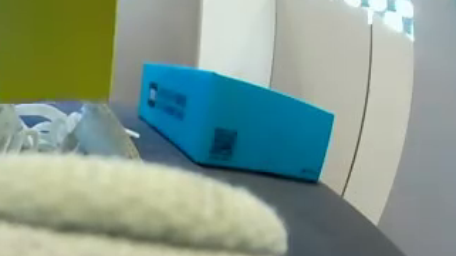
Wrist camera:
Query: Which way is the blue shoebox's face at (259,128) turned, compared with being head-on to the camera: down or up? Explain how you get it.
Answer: Normal (right, down, forward): [0.50, 0.25, -0.83]
Result: down
